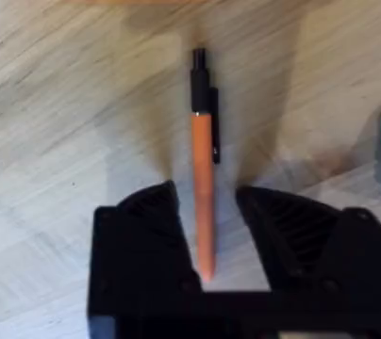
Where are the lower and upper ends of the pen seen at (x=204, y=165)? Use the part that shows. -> (x=206, y=281) and (x=202, y=48)
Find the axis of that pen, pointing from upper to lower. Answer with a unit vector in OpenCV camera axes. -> x=0.03, y=0.92, z=0.38
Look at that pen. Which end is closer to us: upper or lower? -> The upper end
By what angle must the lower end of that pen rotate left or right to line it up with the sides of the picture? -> Turn it left by 1°
